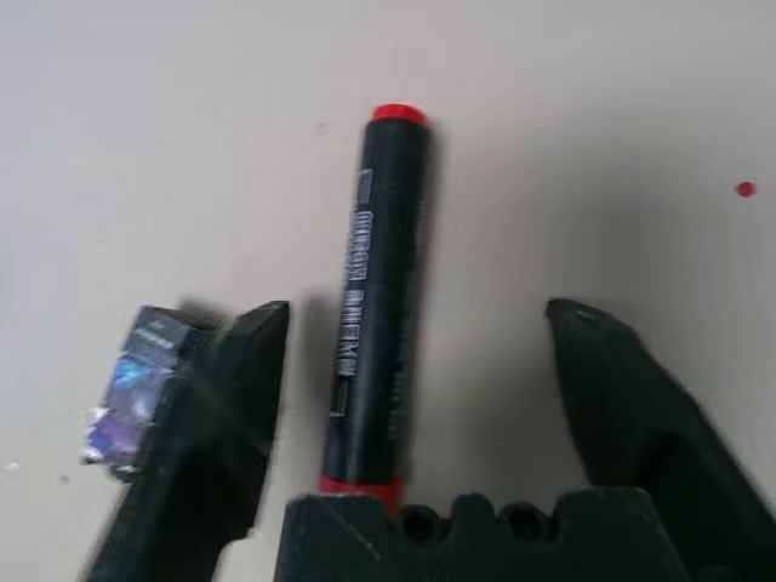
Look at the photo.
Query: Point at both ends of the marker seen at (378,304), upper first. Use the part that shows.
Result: (401,104) and (354,508)
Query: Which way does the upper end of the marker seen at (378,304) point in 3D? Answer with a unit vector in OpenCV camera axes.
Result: x=0.11, y=-0.98, z=0.14
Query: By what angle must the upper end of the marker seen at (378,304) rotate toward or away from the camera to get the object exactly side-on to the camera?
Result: turn it 8 degrees toward the camera
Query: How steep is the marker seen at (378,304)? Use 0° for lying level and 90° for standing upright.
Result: 0 degrees
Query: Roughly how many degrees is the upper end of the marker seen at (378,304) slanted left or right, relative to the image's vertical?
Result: 7 degrees right
